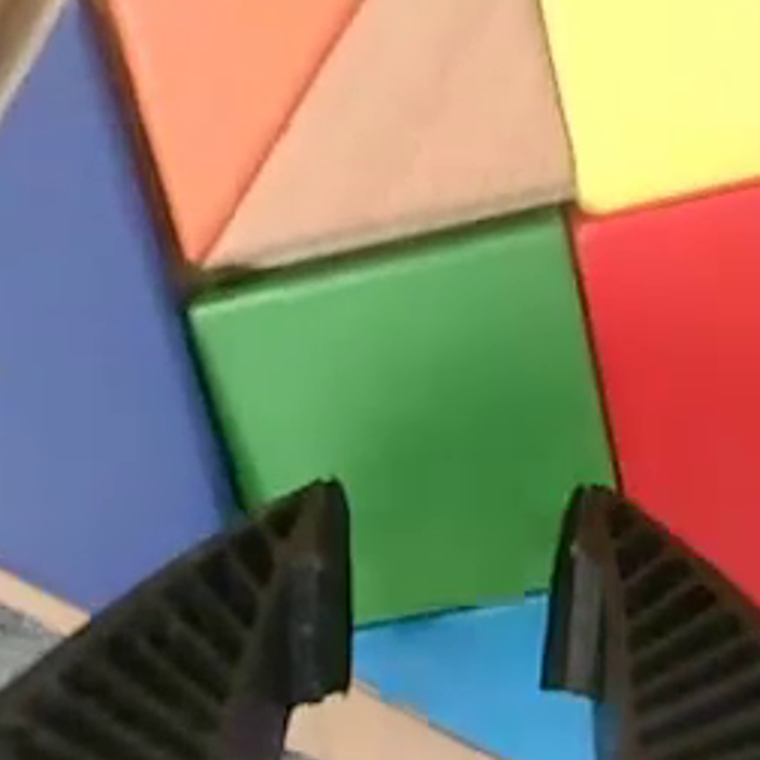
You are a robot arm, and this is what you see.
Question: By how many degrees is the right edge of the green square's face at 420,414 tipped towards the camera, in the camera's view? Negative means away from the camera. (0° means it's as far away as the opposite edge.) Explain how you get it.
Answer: Normal (right, down, forward): (-0.04, 0.33, -0.94)
Result: 1

